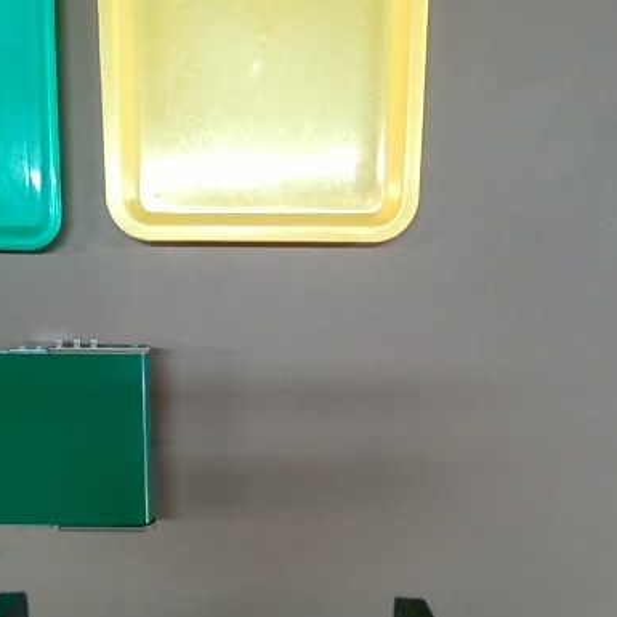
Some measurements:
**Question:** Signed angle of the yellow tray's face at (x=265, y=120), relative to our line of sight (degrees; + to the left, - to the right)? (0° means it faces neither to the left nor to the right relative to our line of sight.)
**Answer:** -1

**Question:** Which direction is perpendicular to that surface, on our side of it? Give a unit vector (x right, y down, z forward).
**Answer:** x=0.08, y=0.09, z=-0.99

